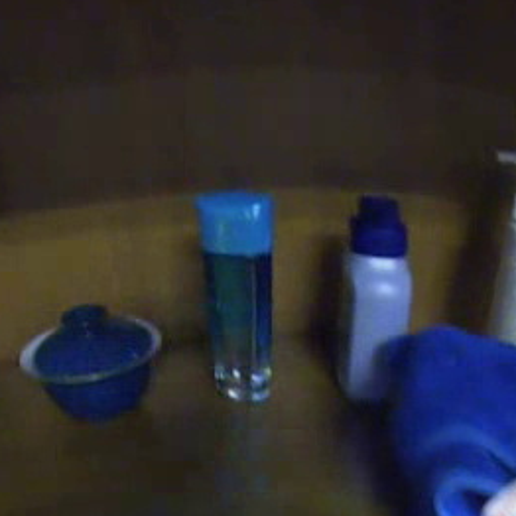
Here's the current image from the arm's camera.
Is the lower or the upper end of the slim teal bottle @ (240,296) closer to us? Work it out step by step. Ends: upper (233,193); lower (245,402)
Axis, lower to upper (right, down, forward): [-0.01, -0.90, -0.44]
Result: upper
